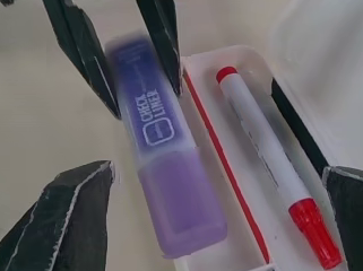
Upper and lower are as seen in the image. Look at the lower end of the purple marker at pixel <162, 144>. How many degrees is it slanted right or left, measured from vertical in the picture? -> right by 16°
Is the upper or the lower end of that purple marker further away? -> upper
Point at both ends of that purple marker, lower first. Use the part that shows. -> <193, 252> and <131, 36>
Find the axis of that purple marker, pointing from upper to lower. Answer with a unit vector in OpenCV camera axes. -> x=0.26, y=0.80, z=-0.54
